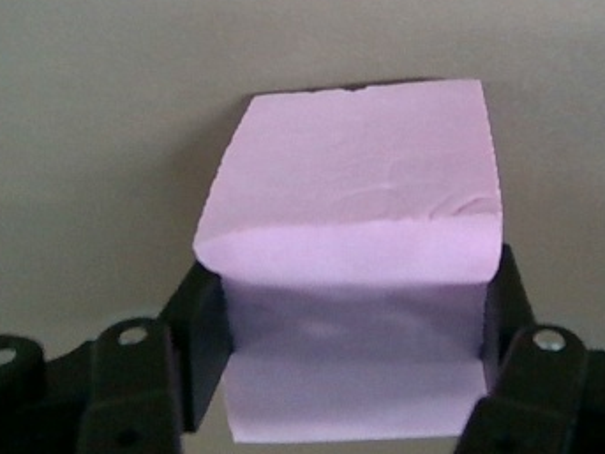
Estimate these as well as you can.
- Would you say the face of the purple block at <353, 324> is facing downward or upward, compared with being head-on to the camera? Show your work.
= Normal (right, down, forward): [-0.12, 0.61, -0.79]
Result: Downward.
